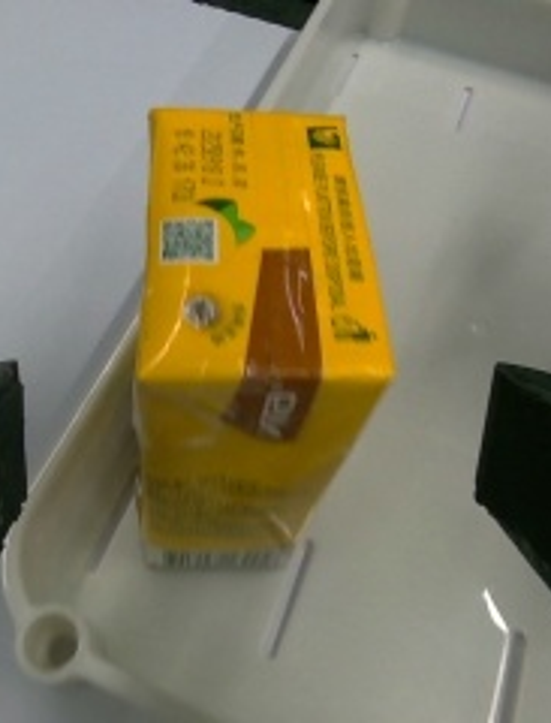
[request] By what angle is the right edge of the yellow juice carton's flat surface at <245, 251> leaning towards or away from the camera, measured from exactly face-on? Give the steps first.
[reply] Normal (right, down, forward): [0.15, -0.49, -0.86]
Result: 8 degrees away from the camera
